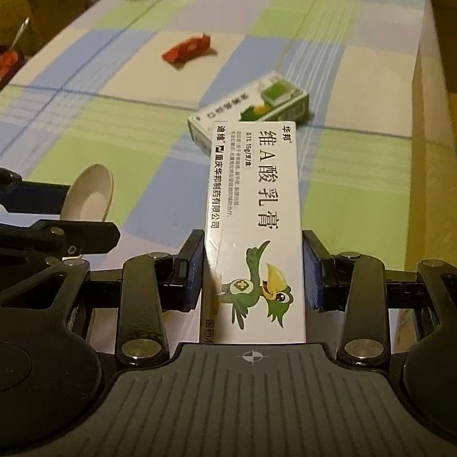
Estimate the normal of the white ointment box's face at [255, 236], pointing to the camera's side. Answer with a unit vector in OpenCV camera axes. (-0.06, -0.36, -0.93)
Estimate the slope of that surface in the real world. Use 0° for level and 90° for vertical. 12°.
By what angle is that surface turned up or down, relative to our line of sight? 20° up.
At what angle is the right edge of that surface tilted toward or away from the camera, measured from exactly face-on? 0°.
